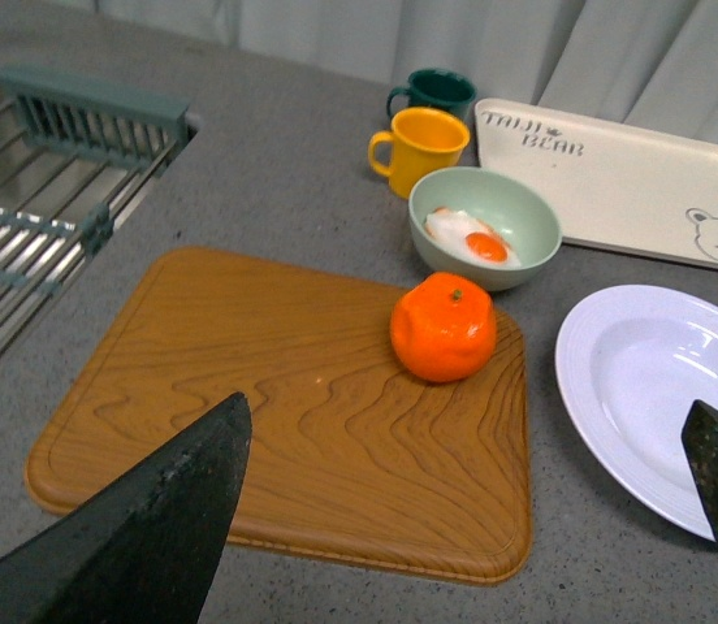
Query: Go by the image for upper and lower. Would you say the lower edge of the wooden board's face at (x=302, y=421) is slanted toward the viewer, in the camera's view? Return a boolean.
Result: True
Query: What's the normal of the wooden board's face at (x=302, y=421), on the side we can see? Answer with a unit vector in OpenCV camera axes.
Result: (0.10, -0.66, -0.74)
